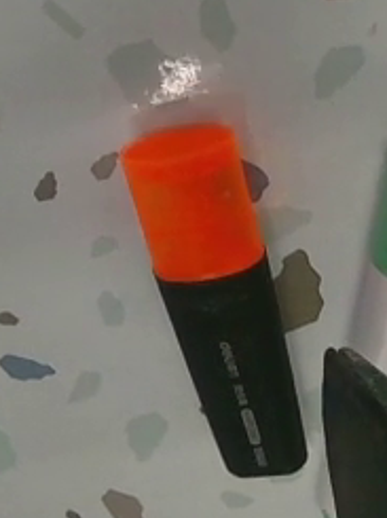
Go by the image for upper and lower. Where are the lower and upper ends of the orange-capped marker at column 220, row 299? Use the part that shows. column 265, row 479 and column 177, row 126
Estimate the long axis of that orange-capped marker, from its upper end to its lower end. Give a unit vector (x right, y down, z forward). [0.21, 0.80, 0.56]
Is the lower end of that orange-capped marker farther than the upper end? Yep.
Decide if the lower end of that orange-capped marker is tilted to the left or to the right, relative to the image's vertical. Right.
